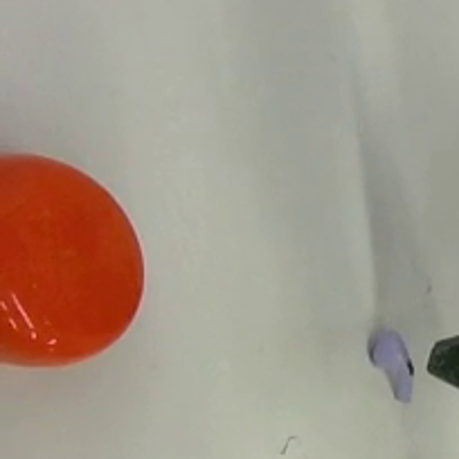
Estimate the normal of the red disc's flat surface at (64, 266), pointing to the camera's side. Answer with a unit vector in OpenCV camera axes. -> x=0.78, y=-0.12, z=-0.62
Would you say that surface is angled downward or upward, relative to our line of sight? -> Up
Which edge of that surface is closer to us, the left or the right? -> Left
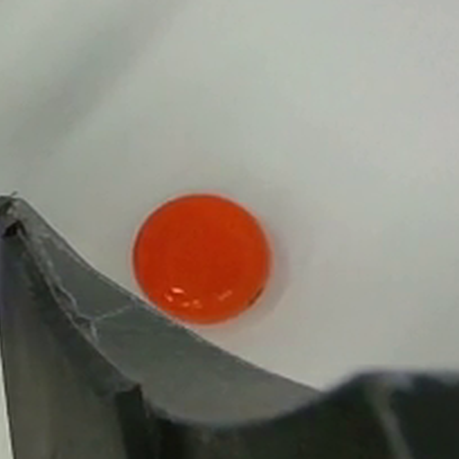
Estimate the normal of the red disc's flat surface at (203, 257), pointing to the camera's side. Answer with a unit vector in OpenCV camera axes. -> x=-0.18, y=-0.38, z=-0.91
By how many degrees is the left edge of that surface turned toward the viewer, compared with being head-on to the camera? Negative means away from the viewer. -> -13
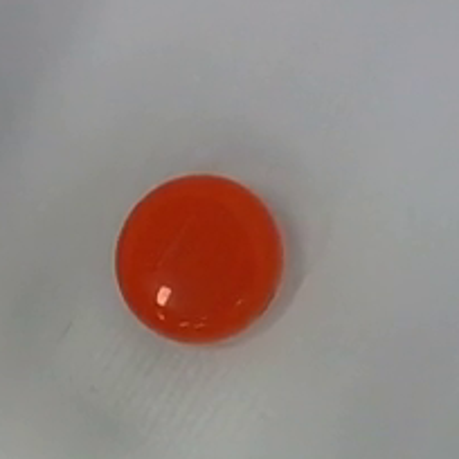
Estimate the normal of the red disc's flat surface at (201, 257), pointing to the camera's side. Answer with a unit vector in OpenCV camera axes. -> x=-0.16, y=-0.24, z=-0.96
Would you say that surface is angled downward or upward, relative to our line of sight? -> Up
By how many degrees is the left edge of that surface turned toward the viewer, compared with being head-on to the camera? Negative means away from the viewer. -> -11
